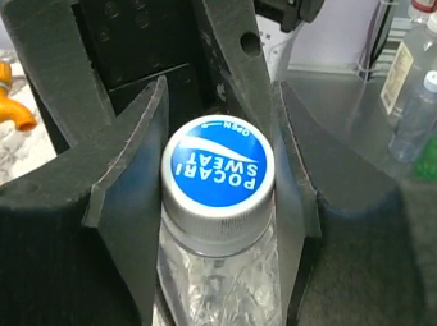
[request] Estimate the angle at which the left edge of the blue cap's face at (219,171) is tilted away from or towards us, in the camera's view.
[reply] 1° away from us
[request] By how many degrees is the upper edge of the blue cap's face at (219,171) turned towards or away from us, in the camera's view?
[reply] 24° away from us
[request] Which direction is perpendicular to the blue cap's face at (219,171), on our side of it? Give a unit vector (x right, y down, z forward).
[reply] [-0.02, -0.42, -0.91]
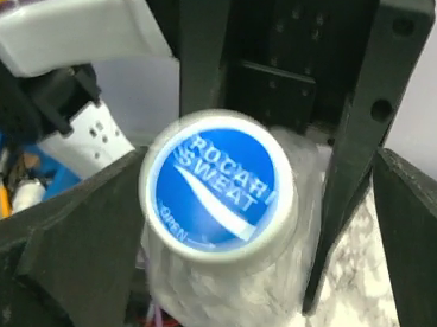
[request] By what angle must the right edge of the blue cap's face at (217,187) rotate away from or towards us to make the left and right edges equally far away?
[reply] turn it 7° away from us
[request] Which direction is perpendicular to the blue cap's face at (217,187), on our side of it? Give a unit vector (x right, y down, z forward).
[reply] [-0.11, -0.09, -0.99]
